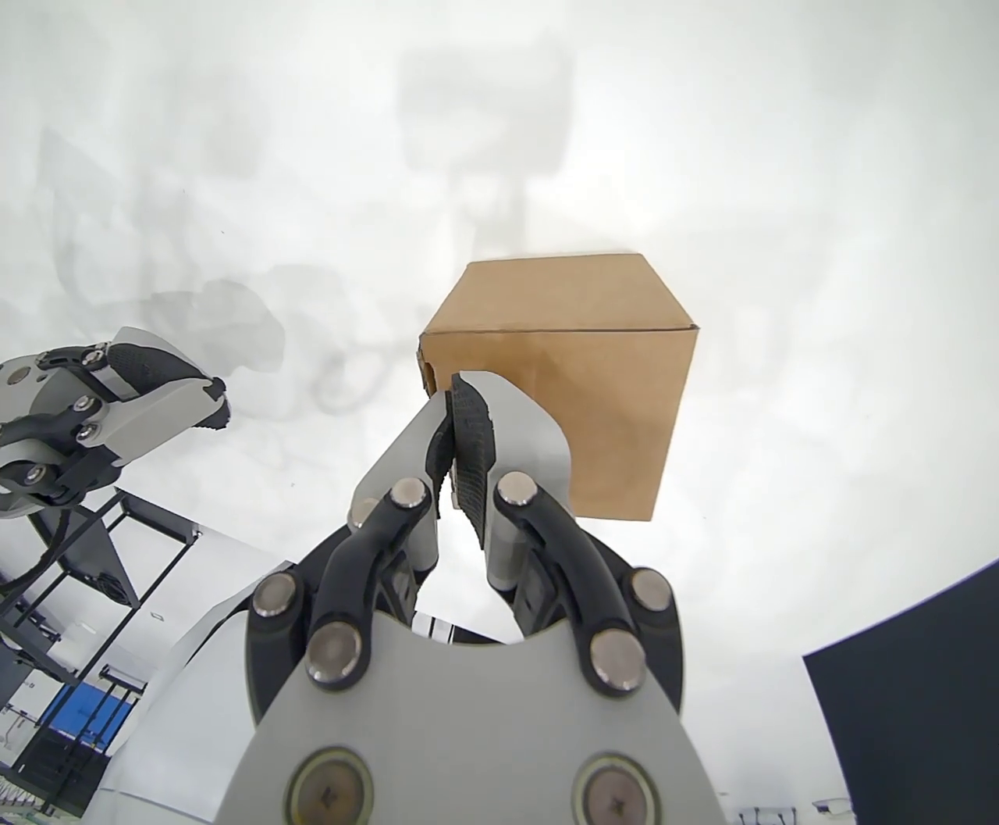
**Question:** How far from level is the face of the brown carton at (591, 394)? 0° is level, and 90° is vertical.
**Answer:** 3°

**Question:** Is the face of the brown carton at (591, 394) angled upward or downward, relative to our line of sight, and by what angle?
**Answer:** down by 33°

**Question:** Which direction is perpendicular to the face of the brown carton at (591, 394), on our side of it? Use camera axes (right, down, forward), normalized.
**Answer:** (-0.08, 0.58, -0.81)

